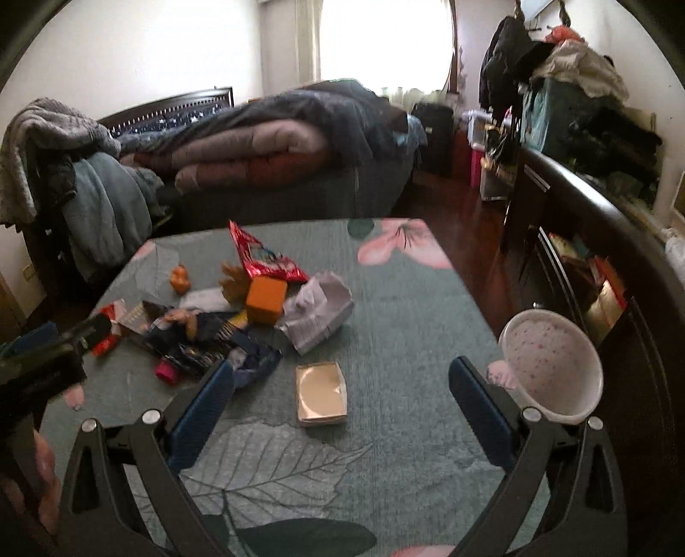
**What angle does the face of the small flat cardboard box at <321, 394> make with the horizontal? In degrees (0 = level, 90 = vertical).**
4°

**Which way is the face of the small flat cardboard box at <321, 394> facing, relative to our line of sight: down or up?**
up

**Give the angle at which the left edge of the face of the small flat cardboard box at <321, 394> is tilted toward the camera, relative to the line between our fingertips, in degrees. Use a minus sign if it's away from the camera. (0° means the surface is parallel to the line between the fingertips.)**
1

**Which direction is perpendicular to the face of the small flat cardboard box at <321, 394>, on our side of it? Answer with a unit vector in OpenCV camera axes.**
x=0.02, y=-0.81, z=-0.59

